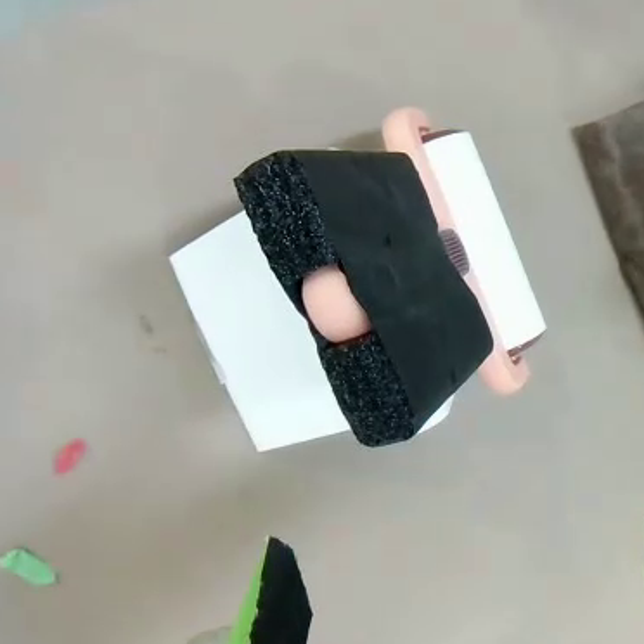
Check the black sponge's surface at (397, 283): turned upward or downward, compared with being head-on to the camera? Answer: Up.
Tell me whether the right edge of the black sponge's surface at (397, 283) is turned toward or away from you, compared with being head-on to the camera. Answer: Away.
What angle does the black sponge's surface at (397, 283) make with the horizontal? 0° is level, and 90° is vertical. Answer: 46 degrees.
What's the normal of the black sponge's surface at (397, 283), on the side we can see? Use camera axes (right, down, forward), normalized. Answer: [0.77, -0.37, -0.53]
